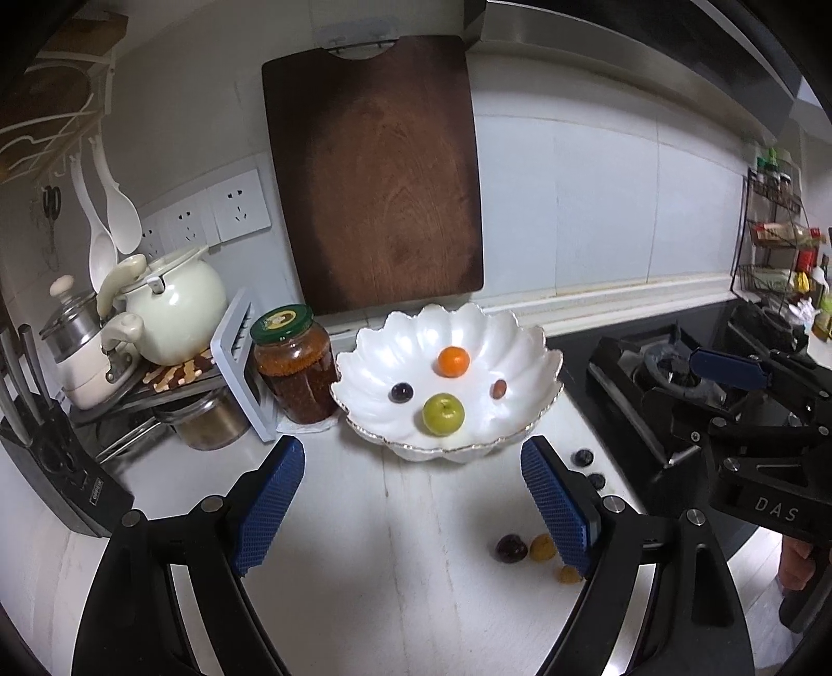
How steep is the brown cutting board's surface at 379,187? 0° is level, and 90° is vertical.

89 degrees.

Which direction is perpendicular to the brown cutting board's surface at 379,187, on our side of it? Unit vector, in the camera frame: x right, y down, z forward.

[0.13, 0.51, -0.85]

